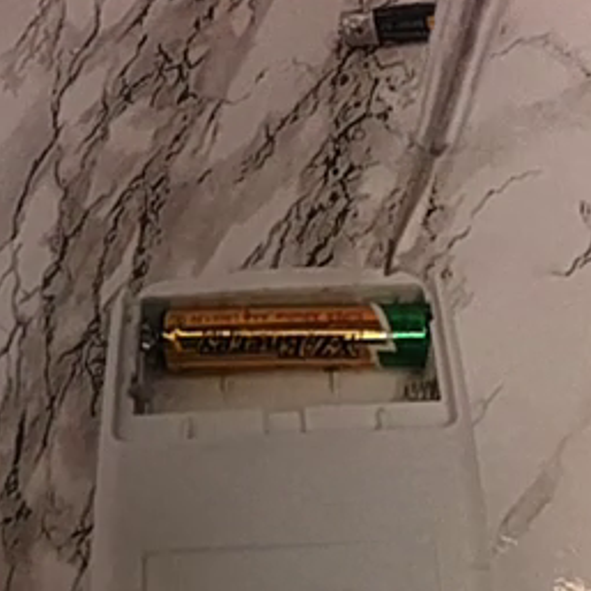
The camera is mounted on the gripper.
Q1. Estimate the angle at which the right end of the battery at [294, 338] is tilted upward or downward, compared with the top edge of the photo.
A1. upward by 2°

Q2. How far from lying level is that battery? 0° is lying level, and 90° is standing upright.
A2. 12°

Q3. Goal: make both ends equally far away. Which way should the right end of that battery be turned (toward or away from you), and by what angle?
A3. turn it away from me by 3°

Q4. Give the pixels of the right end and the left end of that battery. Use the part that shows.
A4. [429, 334] and [159, 345]

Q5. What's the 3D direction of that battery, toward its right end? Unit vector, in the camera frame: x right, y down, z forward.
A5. [1.00, -0.04, -0.05]

